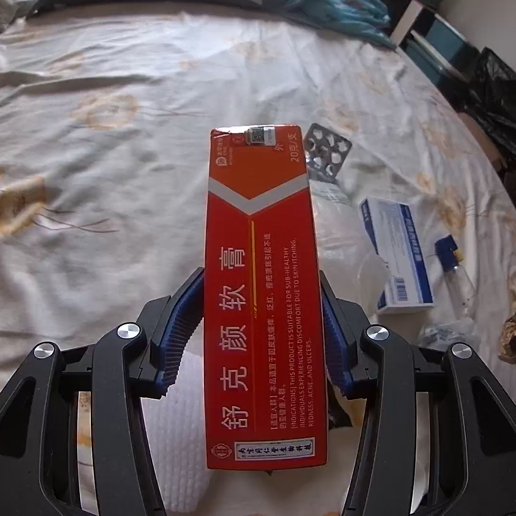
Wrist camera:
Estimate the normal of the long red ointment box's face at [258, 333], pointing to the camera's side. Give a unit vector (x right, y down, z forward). (0.00, -0.30, -0.95)
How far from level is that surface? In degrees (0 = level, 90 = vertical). 15 deg.
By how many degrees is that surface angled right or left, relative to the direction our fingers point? Left by 3 deg.
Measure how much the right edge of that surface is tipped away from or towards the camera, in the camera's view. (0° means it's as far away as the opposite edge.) 0 deg.
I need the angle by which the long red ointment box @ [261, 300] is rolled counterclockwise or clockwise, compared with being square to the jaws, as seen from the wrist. Counterclockwise by 3 deg.
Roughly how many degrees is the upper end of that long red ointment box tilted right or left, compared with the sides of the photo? Left by 3 deg.
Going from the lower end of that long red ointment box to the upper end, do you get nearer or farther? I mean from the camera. Farther.
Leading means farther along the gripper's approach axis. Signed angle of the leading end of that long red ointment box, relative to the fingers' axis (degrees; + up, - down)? 48
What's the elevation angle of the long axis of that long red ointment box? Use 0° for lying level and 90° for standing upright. 6 deg.
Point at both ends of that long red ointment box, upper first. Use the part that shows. [251, 126] and [269, 470]
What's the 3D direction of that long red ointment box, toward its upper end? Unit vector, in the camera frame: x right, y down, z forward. (-0.05, -0.95, 0.30)
